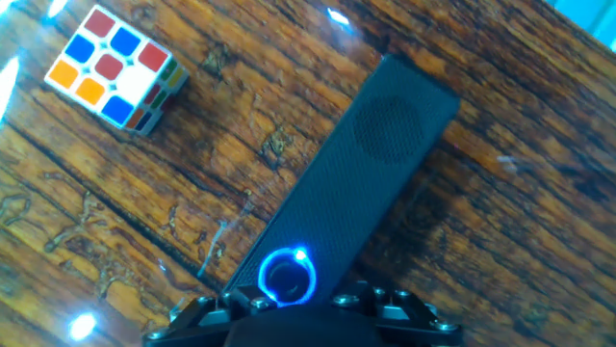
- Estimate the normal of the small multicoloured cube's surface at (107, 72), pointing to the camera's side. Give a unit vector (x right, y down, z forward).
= [0.08, 0.03, -1.00]
